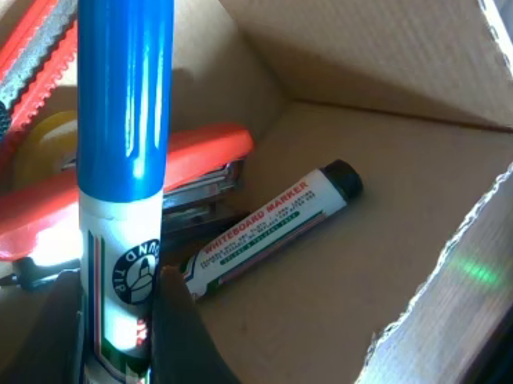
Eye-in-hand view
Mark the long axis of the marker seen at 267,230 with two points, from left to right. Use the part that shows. 184,282 and 356,173
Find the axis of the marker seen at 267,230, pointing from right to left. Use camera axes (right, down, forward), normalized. x=-0.81, y=0.57, z=0.11
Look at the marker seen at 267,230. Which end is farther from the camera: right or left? Left
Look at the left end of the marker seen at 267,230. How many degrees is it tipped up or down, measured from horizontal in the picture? Down by 32°
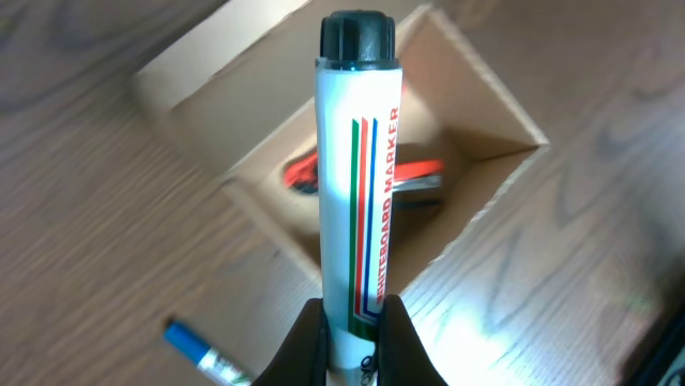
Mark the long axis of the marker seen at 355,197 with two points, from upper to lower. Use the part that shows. 356,11 and 355,384
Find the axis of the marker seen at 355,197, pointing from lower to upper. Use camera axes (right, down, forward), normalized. x=-0.01, y=-0.93, z=-0.37
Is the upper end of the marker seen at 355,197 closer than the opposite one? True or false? True
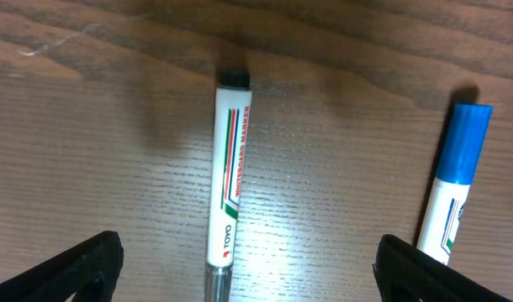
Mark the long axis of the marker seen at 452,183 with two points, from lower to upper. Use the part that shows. 429,258 and 475,104
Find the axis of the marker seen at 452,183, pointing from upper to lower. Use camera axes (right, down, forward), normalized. x=-0.08, y=0.96, z=0.26
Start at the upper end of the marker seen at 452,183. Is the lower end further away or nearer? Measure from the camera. Further away
